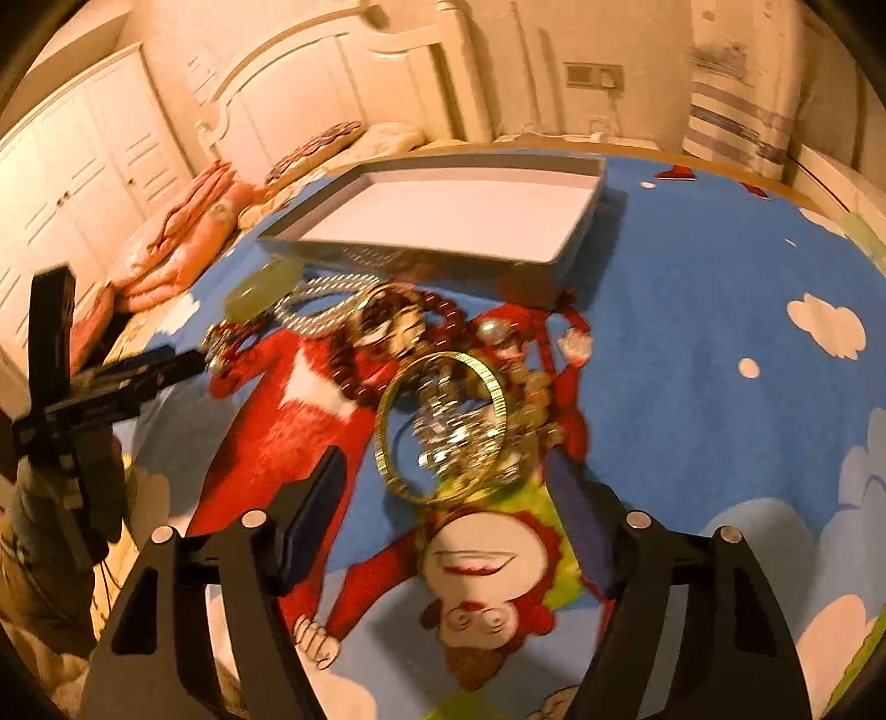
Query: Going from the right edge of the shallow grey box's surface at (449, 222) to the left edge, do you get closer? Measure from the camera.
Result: nope
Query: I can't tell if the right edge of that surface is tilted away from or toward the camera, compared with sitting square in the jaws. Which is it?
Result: toward
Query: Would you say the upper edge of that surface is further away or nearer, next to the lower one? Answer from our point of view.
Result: further away
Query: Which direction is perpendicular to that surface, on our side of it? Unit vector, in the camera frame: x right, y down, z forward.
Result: (-0.24, -0.61, -0.75)
